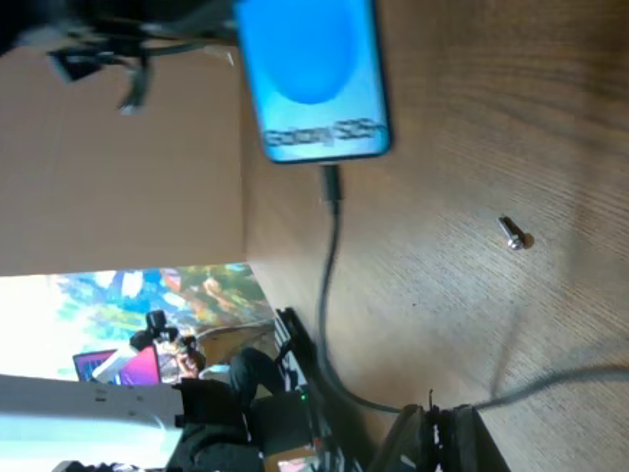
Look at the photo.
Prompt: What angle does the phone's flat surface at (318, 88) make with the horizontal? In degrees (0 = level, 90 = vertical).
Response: 38 degrees

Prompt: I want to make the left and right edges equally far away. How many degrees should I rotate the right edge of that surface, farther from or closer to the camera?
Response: Turn it farther from the camera by 34 degrees

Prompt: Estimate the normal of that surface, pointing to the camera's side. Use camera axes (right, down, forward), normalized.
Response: (-0.56, 0.29, -0.77)

